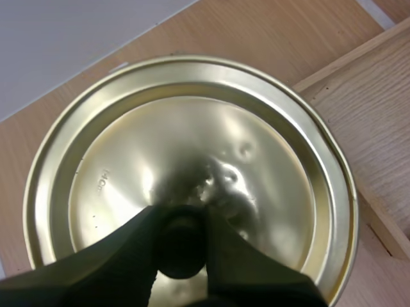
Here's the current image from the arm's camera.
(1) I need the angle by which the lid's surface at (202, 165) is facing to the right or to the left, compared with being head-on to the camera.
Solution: to the left by 2°
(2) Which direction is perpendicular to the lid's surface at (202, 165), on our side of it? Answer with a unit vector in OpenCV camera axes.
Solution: [-0.03, -0.02, -1.00]
